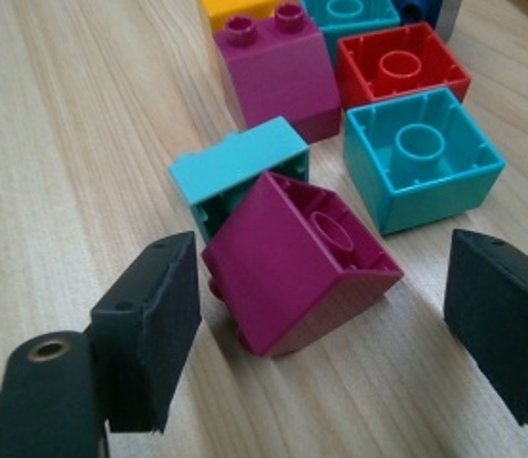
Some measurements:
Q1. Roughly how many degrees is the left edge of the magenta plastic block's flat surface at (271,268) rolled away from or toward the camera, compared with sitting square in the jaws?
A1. 37° away

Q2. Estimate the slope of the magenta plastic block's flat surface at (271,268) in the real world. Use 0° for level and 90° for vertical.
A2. 43°

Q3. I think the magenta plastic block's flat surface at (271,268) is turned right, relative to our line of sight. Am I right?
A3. no

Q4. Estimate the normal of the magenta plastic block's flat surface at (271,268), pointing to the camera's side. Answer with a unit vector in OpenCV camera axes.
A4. [-0.64, -0.04, -0.77]

